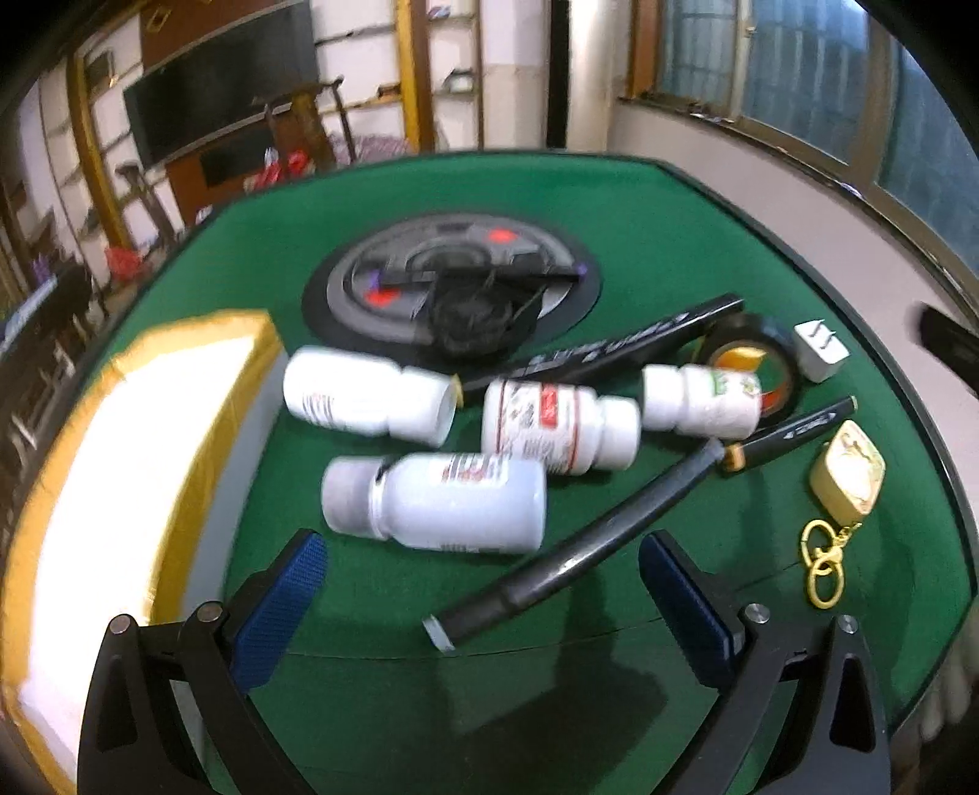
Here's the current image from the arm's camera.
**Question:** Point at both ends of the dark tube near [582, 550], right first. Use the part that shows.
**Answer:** [721, 443] and [430, 638]

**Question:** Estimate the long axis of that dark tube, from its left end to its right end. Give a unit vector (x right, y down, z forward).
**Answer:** [0.86, -0.38, 0.34]

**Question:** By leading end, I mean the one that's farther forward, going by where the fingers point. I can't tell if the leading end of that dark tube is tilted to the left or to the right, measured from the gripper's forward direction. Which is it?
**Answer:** Right.

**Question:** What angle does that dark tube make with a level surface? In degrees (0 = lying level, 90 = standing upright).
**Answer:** 1 degree.

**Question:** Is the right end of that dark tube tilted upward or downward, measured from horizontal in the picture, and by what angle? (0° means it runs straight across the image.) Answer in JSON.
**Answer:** {"direction": "up", "degrees": 34}

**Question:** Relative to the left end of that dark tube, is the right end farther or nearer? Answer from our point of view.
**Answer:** Farther.

